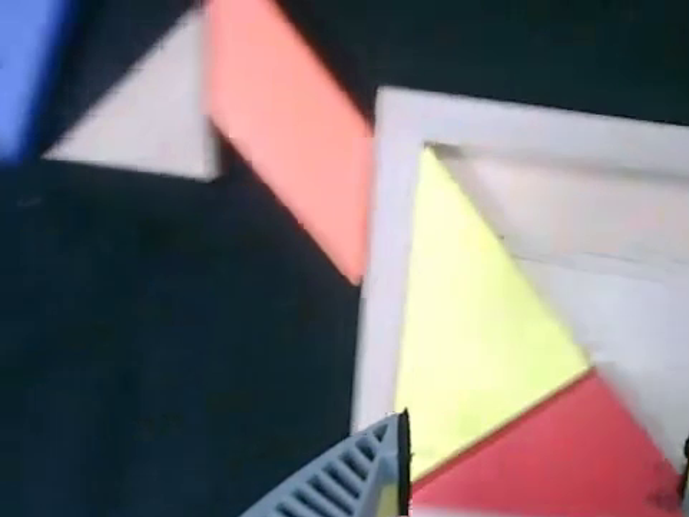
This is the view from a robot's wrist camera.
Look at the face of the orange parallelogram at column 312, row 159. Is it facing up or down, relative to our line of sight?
down
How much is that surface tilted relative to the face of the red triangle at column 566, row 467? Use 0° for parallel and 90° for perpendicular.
2°
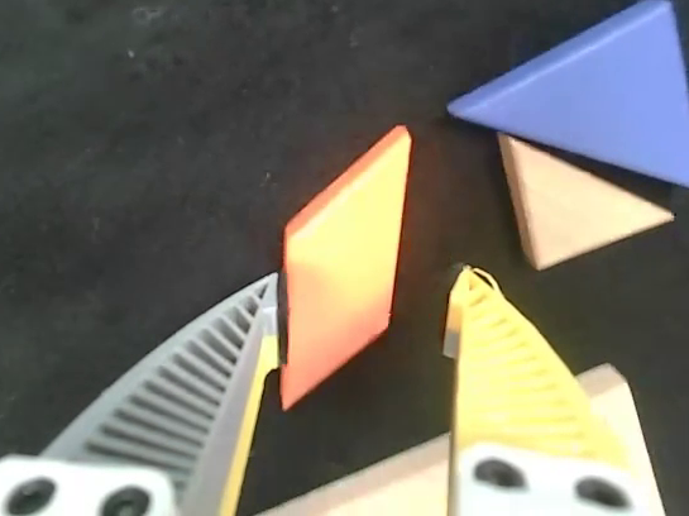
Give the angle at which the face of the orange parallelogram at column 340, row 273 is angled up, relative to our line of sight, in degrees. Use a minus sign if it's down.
-34
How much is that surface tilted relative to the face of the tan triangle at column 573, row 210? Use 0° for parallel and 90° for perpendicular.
14°
